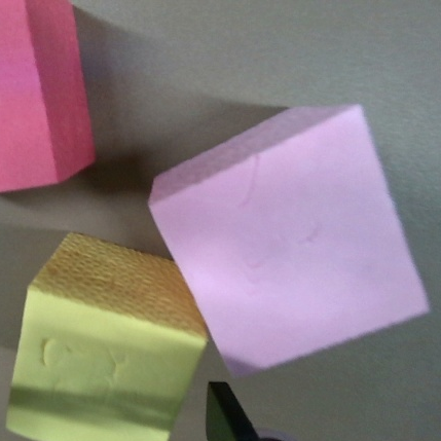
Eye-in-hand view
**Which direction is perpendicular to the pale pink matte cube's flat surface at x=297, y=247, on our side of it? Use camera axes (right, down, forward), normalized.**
[0.12, 0.26, -0.96]

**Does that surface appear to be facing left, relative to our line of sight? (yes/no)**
No

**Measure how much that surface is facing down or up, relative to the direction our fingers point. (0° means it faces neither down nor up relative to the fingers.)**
Down by 14°

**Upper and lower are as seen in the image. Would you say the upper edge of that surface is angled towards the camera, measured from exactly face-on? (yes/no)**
Yes

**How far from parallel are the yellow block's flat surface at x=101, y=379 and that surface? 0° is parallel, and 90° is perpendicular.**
0°

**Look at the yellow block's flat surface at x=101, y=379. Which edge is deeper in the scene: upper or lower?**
Lower

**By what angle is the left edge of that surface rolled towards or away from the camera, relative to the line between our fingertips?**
Away by 7°

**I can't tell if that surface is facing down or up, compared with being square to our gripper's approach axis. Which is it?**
Down

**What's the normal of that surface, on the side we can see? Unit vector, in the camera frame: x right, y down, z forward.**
[0.13, 0.25, -0.96]

